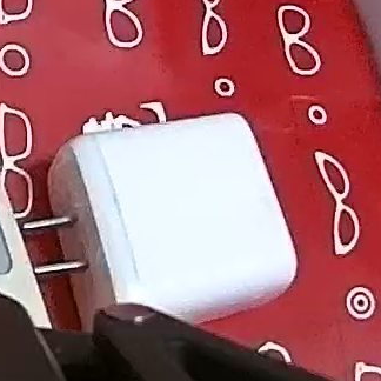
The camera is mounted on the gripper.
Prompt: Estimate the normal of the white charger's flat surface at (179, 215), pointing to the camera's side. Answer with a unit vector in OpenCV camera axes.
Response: [0.45, -0.43, -0.78]

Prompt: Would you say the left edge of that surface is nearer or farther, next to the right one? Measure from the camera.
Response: nearer

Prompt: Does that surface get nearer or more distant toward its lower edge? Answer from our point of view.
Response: nearer

